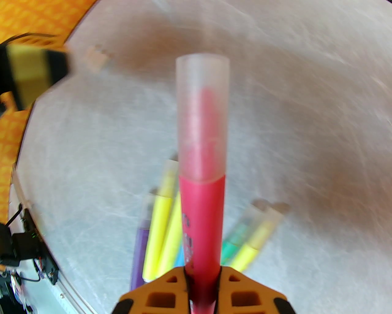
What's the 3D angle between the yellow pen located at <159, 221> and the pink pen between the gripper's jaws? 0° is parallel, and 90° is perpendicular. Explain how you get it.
Ends: lower <147, 281>; upper <173, 160>
Axis, upper to lower (right, down, forward): (-0.23, 0.96, -0.13)
Other ends: upper <200, 53>; lower <204, 313>
Other axis, lower to upper: (-0.02, -0.98, -0.19)
Result: 23 deg
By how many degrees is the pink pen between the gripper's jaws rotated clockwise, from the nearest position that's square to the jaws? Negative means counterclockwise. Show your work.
Ends: upper <200, 53>; lower <204, 313>
Axis, lower to upper (right, down, forward): (-0.02, -0.98, -0.19)
Fingers: (0.01, -0.40, 0.91)
Result: -1
